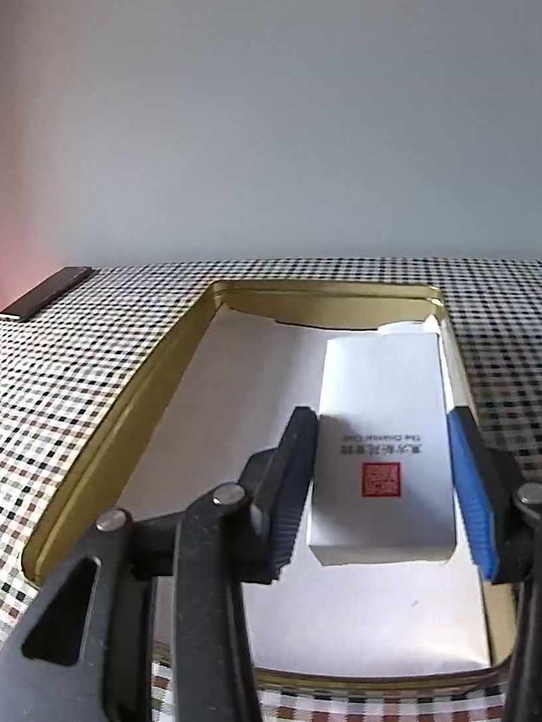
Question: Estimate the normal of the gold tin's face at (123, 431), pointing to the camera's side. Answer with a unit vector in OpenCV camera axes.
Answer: [0.96, 0.03, -0.27]

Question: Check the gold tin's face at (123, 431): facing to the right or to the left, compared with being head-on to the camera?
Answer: Right

